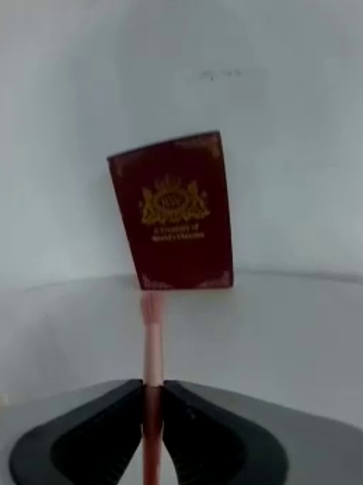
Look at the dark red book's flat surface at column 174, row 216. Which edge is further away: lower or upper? the lower edge
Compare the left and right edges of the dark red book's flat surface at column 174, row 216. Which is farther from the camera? the left edge
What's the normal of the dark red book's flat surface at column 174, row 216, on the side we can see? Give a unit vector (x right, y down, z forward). x=-0.19, y=0.35, z=-0.92
